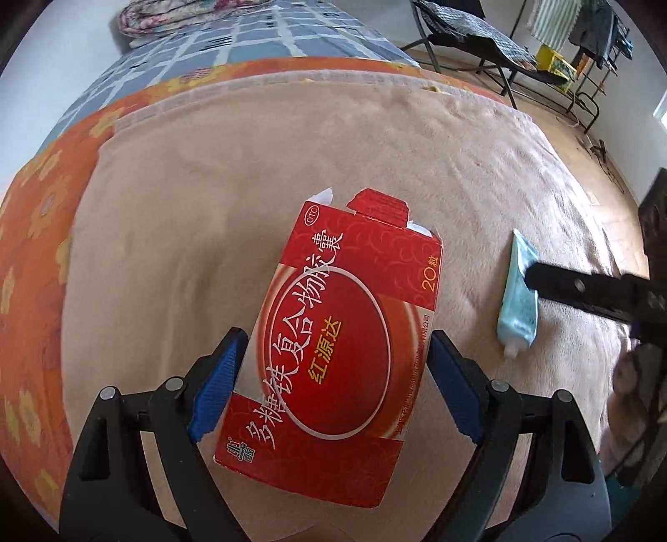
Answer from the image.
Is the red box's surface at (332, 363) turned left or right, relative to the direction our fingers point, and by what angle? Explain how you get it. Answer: Normal (right, down, forward): [0.08, -0.33, -0.94]
Fingers: [-0.01, -0.29, 0.96]
Result: 5° right.
